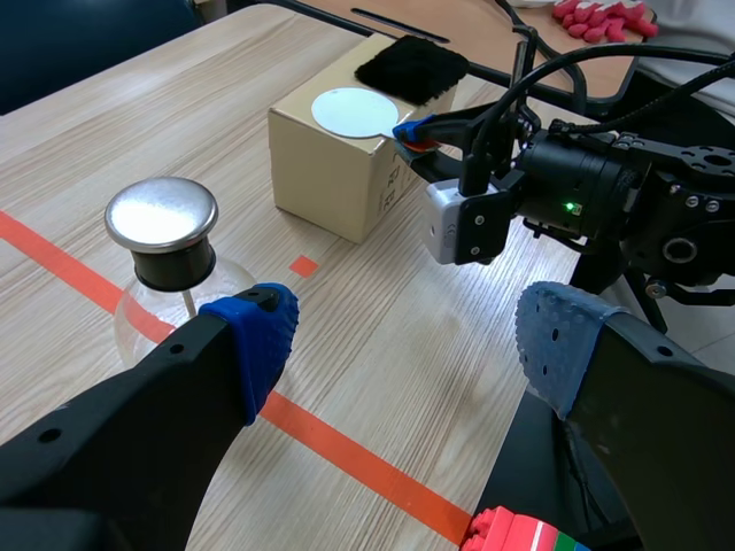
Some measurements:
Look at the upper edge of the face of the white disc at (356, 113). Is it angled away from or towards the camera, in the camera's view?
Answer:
away from the camera
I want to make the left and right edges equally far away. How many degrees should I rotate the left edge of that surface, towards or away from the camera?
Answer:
turn it 6 degrees away from the camera
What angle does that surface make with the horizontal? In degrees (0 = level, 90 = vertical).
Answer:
2 degrees
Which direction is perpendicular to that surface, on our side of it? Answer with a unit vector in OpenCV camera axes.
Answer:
(0.07, -0.60, -0.80)
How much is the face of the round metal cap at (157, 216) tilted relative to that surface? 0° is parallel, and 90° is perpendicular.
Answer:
4 degrees
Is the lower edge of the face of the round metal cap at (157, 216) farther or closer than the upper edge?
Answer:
closer
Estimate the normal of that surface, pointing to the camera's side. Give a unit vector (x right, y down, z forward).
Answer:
(0.15, -0.61, -0.78)
